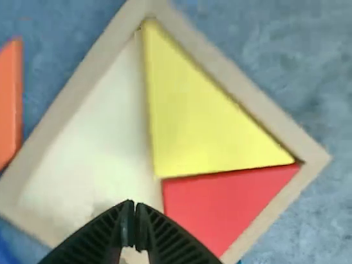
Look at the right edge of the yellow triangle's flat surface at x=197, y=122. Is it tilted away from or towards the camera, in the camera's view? Away.
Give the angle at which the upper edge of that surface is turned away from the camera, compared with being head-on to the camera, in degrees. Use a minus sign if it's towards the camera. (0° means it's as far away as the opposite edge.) -6
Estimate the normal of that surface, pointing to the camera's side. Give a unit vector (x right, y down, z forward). (0.13, 0.14, -0.98)
